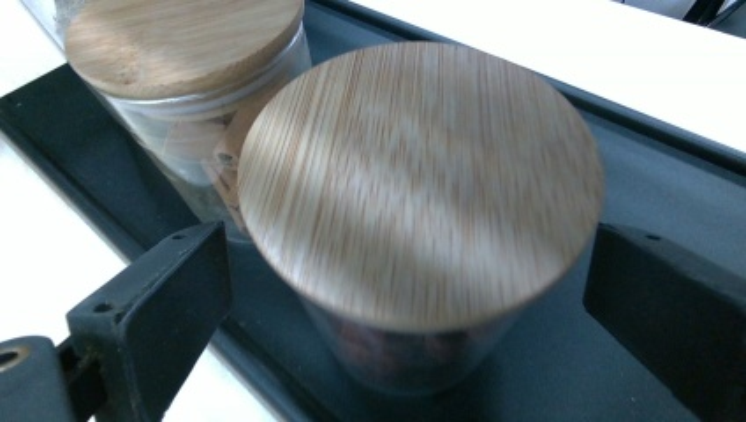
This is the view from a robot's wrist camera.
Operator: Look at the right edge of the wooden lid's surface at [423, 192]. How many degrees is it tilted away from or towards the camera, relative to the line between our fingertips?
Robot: 4° towards
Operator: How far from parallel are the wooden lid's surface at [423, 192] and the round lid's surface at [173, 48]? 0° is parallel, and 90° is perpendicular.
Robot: 1°
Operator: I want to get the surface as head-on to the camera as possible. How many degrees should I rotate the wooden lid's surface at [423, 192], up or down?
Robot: turn it 36° down
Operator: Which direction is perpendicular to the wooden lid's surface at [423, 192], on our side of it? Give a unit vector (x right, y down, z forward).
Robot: (-0.05, -0.55, -0.84)
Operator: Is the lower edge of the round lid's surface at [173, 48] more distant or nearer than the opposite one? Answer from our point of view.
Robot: nearer
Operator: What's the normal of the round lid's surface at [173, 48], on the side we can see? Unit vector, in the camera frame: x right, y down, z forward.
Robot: (-0.05, -0.54, -0.84)
